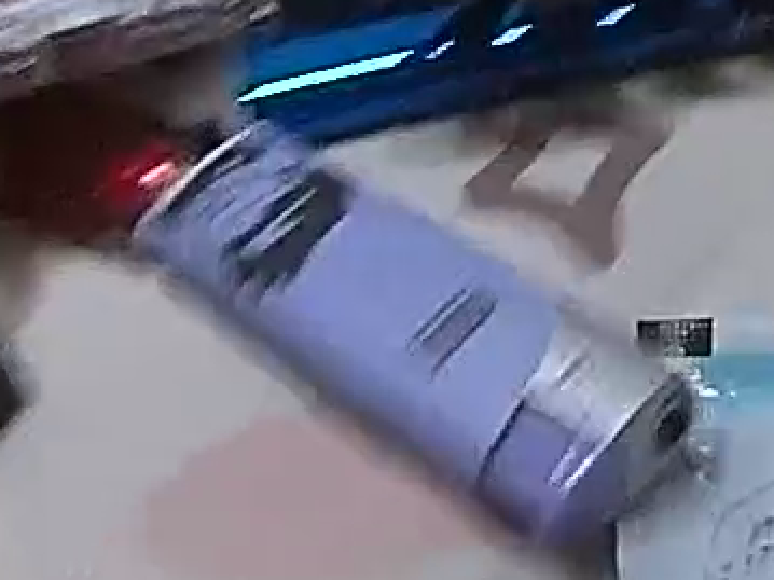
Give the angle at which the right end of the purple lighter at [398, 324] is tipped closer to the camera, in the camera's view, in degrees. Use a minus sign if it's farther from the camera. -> 42
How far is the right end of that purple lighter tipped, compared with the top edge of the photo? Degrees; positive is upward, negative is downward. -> -35
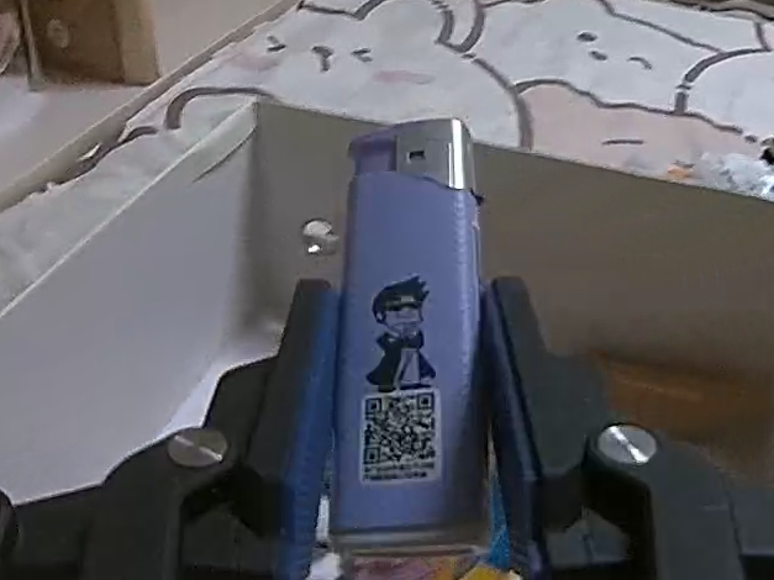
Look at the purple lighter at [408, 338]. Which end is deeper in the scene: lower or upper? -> upper
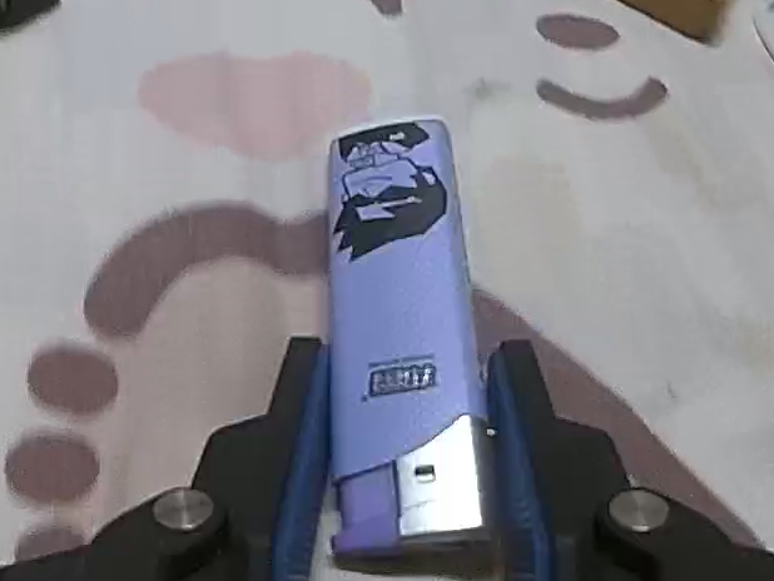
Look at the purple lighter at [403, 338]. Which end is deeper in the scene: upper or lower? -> upper
